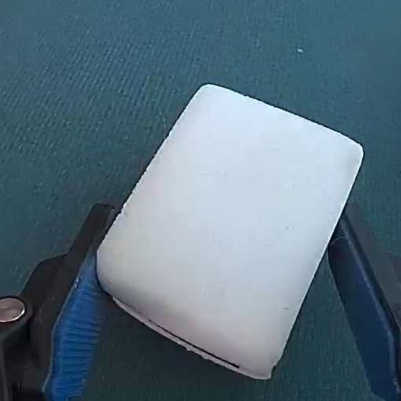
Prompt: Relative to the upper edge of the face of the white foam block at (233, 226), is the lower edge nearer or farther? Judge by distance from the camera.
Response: Nearer

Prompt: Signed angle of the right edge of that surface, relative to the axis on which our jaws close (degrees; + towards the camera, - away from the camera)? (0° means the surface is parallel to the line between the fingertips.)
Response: -5

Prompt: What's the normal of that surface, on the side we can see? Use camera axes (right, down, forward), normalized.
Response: [0.04, -0.39, -0.92]

